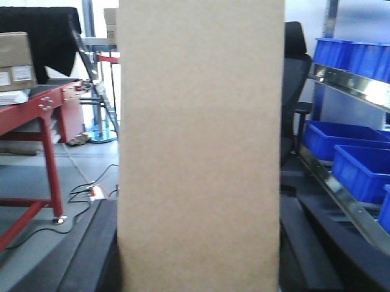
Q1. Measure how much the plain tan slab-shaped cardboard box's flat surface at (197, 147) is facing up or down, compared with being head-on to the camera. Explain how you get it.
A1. Normal (right, down, forward): [0.01, 0.06, -1.00]
Result: down by 4°

